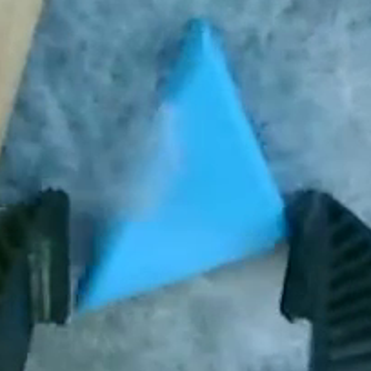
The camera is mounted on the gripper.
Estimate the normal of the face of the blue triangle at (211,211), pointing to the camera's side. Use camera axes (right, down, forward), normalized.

[0.06, 0.53, -0.85]

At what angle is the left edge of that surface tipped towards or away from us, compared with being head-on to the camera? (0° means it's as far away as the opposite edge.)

6 degrees towards us.

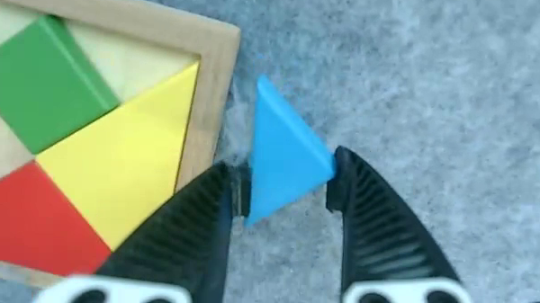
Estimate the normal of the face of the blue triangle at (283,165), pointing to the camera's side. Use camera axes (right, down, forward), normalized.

[-0.19, 0.42, -0.89]

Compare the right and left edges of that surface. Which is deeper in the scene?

The left edge.

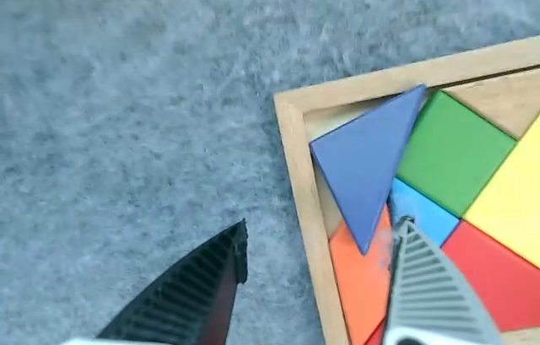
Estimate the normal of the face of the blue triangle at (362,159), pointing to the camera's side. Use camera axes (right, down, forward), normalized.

[-0.11, -0.03, -0.99]

